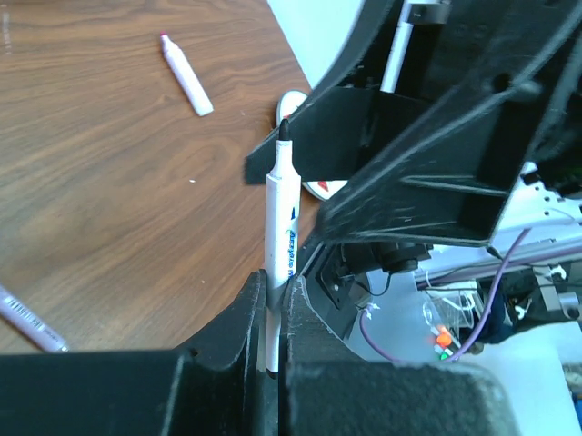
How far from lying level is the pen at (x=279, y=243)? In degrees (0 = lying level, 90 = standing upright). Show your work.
Ends: upper (x=288, y=119); lower (x=270, y=372)
Axis, lower to upper (right, down, forward): [0.08, -0.96, -0.26]
Up: [0.78, -0.30, -0.55]
Result: 30°

